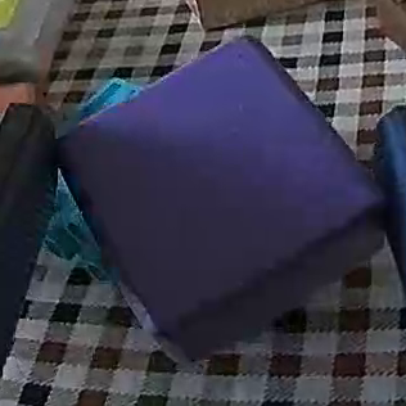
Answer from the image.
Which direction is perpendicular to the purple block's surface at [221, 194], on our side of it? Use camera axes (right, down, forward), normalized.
x=-0.19, y=-0.39, z=-0.90
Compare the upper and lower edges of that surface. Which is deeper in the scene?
the upper edge
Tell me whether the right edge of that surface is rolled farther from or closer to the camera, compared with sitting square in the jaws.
closer to the camera
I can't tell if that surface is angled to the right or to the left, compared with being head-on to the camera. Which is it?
to the left
